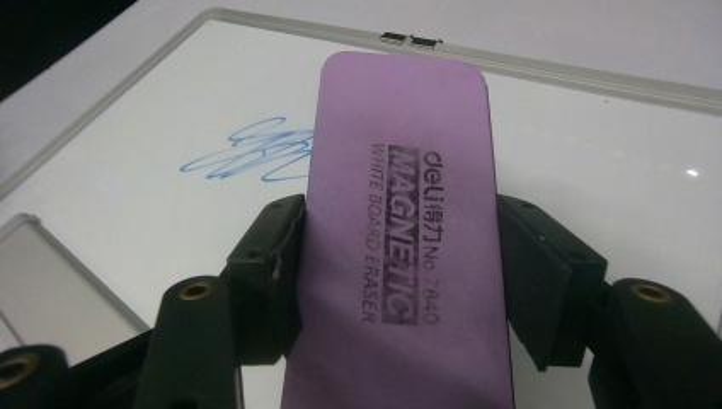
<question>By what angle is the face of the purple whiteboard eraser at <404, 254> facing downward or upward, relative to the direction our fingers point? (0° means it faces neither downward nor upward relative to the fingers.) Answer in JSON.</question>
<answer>{"direction": "up", "degrees": 38}</answer>
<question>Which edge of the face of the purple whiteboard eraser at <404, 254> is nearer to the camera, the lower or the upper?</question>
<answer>Lower</answer>
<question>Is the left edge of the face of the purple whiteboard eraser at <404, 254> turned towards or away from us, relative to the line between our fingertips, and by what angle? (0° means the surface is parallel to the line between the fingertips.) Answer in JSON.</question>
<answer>{"direction": "away", "degrees": 1}</answer>
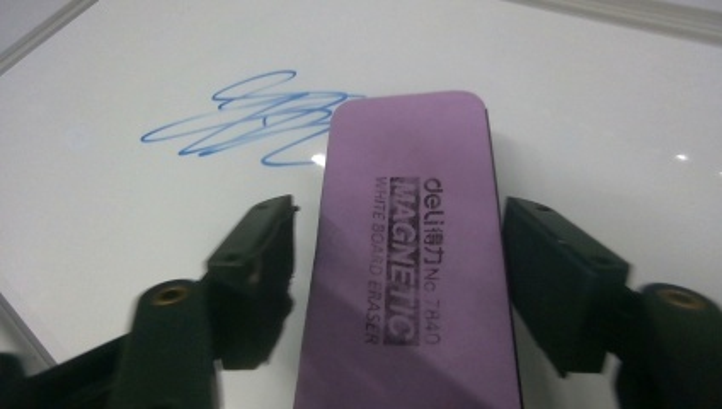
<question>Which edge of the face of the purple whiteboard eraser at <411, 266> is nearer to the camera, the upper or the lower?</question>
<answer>Lower</answer>
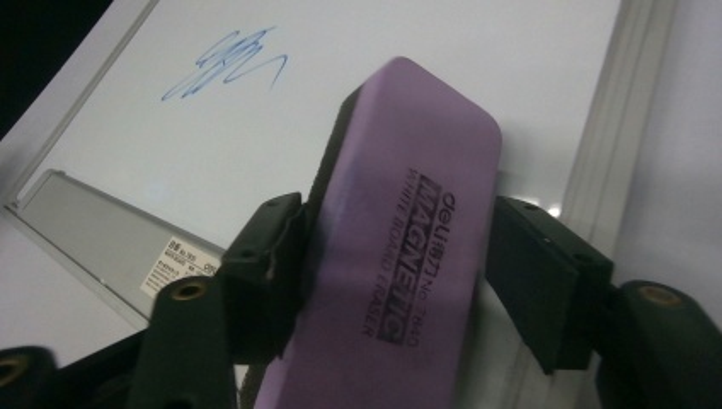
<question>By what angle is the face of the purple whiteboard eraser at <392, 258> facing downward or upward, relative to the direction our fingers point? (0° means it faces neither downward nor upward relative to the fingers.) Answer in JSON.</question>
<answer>{"direction": "up", "degrees": 28}</answer>
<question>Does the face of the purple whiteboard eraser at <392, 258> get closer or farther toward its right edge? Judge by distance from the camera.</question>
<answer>Farther</answer>
